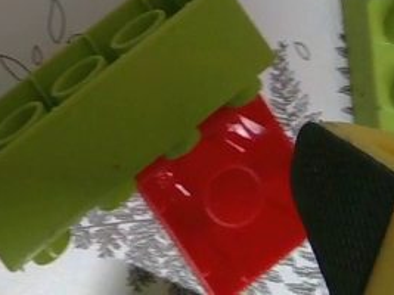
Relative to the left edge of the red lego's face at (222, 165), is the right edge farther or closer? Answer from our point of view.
Farther.

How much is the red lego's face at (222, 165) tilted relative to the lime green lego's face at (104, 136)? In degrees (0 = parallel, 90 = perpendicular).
2°.

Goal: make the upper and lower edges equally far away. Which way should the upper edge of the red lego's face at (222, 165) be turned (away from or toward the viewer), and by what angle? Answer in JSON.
{"turn": "away", "degrees": 24}

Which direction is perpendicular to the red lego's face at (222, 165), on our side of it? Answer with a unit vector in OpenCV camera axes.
(0.40, 0.35, -0.85)

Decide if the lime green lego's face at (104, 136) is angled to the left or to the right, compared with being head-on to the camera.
Right.

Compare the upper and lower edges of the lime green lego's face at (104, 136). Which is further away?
The lower edge.

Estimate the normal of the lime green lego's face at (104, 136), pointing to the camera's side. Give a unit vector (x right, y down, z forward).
(0.37, 0.35, -0.86)

